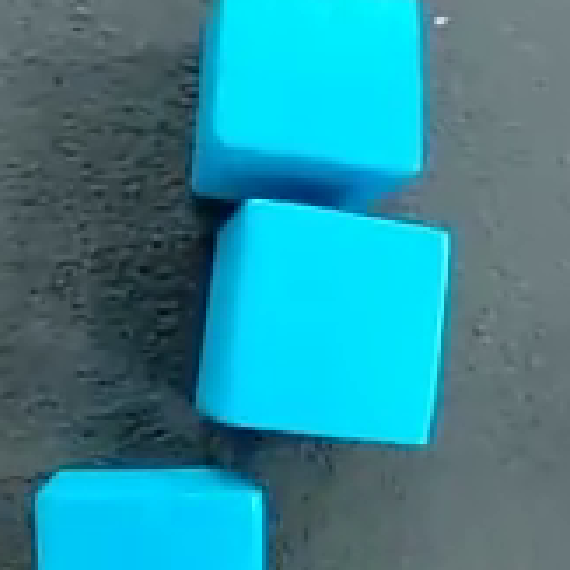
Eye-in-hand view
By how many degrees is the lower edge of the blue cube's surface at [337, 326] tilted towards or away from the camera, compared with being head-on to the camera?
Towards the camera by 4 degrees.
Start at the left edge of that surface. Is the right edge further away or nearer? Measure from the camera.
Further away.
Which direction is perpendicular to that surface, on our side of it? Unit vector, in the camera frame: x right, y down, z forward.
(0.24, -0.12, -0.96)
